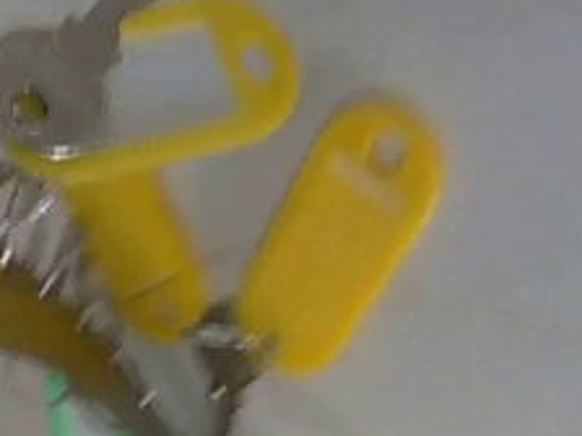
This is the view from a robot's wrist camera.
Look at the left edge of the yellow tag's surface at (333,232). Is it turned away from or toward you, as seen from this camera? Away from me.
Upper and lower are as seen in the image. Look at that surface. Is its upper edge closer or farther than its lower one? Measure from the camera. Closer.
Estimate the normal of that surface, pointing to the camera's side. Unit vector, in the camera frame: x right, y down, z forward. x=-0.51, y=0.22, z=-0.83
